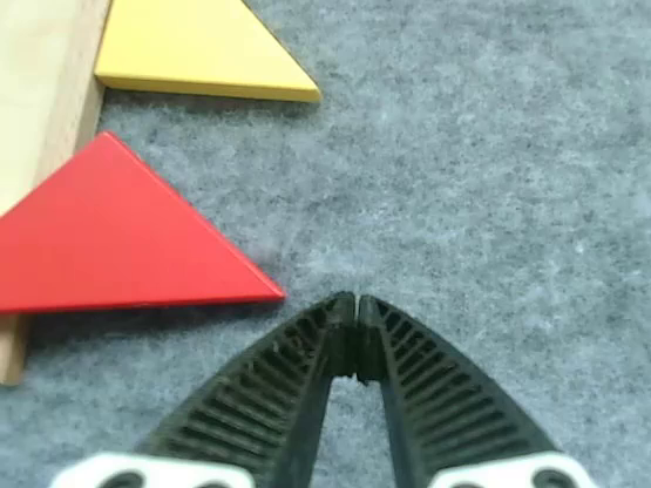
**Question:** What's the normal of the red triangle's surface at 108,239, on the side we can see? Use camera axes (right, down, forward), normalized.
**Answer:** x=-0.05, y=-0.18, z=-0.98

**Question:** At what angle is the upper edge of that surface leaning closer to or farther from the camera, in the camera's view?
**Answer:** Farther by 12°.

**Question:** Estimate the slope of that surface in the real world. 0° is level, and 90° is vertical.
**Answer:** 5°.

